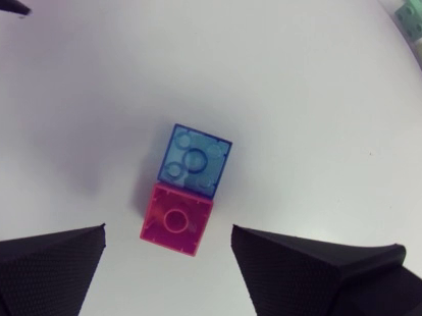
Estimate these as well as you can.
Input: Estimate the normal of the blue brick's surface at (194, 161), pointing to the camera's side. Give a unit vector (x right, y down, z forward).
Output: x=0.00, y=0.00, z=-1.00
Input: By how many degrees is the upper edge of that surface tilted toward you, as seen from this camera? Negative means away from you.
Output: 1
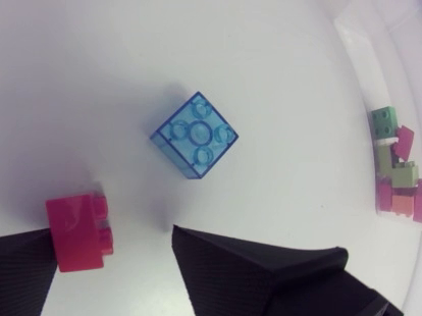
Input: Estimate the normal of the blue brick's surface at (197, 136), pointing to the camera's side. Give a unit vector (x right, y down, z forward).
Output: x=0.40, y=-0.10, z=-0.91
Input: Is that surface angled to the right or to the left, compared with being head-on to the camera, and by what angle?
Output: right by 20°
